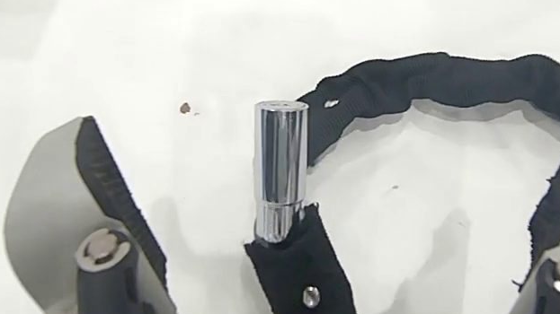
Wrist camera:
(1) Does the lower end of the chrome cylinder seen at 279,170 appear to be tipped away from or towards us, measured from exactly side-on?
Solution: away from us
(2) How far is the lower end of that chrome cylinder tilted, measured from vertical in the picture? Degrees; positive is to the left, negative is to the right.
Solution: 3
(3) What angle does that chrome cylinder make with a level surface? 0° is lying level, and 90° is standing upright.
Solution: 36 degrees
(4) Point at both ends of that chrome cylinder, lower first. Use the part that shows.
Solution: 276,242 and 283,100
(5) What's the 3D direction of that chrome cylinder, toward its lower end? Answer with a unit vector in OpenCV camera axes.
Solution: [-0.05, 0.95, 0.31]
